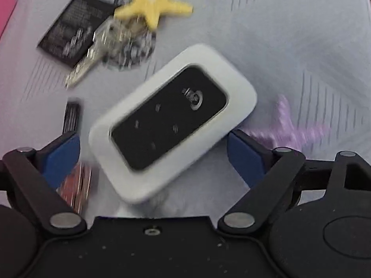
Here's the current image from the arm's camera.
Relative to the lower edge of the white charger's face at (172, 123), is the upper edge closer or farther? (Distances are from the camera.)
Farther.

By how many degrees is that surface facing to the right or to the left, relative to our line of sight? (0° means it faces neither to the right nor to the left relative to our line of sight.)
Left by 13 degrees.

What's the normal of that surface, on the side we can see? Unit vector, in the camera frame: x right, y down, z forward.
[-0.18, -0.19, -0.96]

